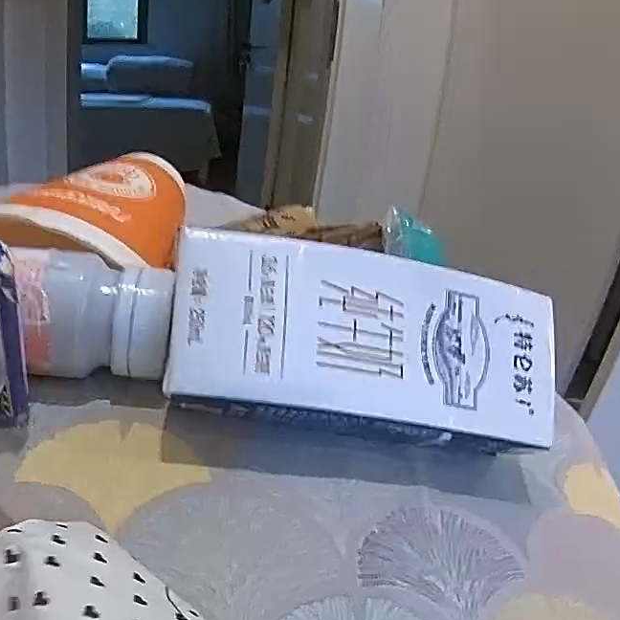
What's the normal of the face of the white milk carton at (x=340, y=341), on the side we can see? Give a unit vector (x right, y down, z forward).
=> x=0.24, y=-0.26, z=-0.93
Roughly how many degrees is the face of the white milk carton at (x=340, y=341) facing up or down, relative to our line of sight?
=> 13° up
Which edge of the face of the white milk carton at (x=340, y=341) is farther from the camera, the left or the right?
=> the right edge
